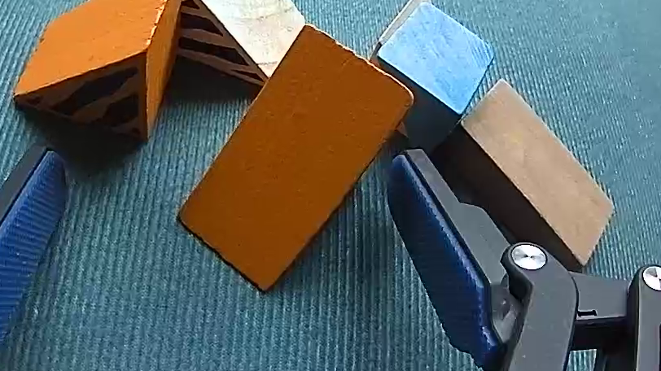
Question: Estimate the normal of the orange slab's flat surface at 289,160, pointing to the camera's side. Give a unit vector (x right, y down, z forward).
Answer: x=-0.20, y=0.24, z=-0.95

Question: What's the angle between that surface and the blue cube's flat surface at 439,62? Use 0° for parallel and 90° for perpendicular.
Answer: 45°.

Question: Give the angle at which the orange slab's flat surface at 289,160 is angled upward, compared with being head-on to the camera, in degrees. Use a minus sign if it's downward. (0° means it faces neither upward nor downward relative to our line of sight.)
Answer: -11

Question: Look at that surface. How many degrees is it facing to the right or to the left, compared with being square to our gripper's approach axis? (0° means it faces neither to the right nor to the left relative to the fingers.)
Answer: Left by 26°.

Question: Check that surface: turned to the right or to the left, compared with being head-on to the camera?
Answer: Left.

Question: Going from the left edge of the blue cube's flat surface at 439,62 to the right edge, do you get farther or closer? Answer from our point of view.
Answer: Farther.

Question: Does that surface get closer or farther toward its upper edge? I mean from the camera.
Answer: Farther.

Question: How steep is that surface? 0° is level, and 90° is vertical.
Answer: 2°.

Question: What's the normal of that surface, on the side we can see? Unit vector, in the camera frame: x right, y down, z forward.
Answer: x=0.26, y=-0.38, z=-0.89

